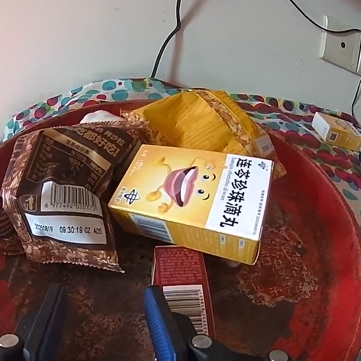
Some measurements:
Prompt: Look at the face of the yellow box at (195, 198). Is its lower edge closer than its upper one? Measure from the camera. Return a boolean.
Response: true

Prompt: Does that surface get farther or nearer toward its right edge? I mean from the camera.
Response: nearer

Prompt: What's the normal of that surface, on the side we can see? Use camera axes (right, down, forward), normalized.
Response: (-0.20, -0.63, -0.75)

